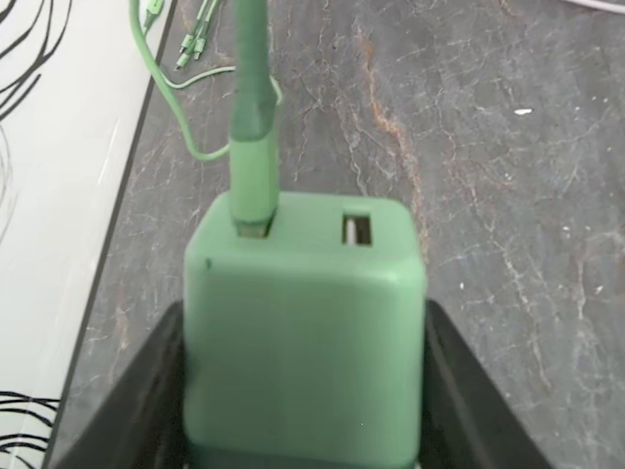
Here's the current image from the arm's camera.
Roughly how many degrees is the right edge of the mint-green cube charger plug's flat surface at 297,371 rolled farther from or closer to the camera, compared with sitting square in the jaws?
closer by 6°
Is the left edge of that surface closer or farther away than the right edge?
farther away
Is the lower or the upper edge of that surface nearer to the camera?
upper
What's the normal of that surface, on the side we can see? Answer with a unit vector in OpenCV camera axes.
[-0.08, 0.43, -0.90]
